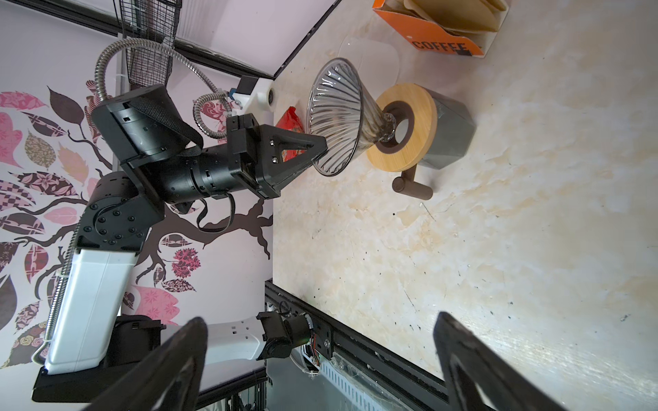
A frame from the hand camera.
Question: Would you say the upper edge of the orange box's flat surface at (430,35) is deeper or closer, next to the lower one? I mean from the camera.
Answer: closer

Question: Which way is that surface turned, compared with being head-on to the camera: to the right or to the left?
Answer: left

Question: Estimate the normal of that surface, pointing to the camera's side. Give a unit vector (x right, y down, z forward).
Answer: (-0.37, 0.86, 0.36)

